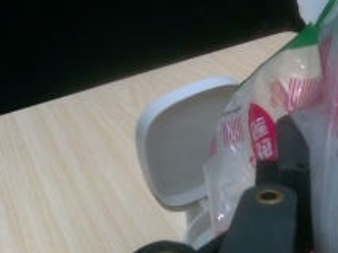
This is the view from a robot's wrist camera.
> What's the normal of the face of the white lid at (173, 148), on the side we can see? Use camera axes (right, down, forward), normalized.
x=0.50, y=0.45, z=-0.74
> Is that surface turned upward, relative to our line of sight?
no
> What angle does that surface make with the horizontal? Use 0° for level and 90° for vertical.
86 deg
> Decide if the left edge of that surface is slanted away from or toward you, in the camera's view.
toward
